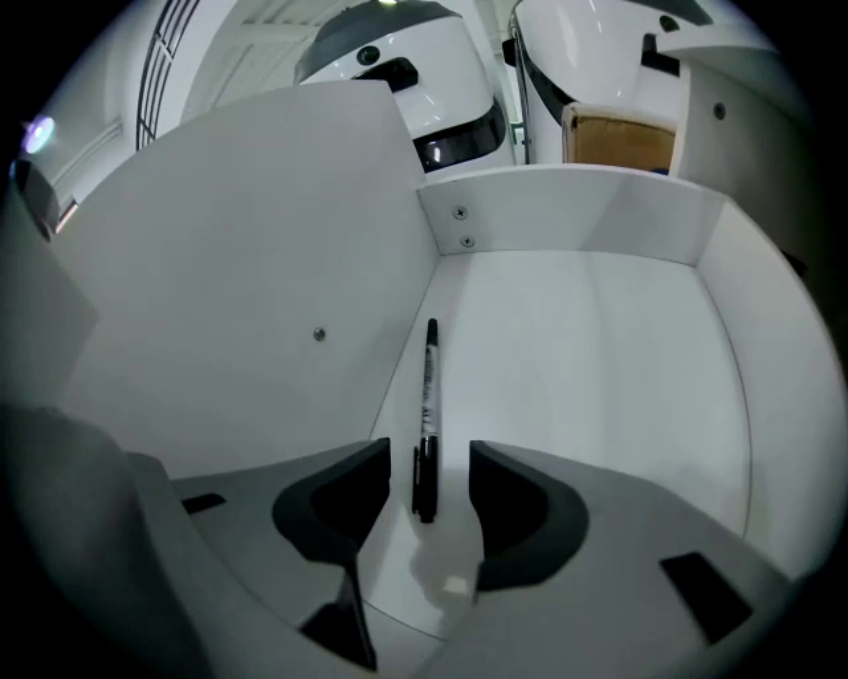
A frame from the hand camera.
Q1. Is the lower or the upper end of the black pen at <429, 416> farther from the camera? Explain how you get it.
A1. Ends: upper <433, 318>; lower <424, 523>
Axis, lower to upper (right, down, forward): [0.05, -0.86, 0.51]
Result: Upper.

